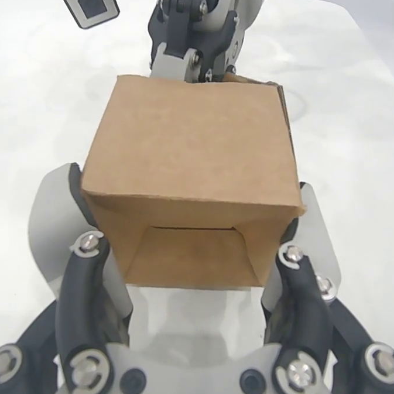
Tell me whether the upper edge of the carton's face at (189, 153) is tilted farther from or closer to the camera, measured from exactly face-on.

farther from the camera

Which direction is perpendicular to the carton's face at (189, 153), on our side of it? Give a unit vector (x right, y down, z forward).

[0.03, -0.59, -0.81]

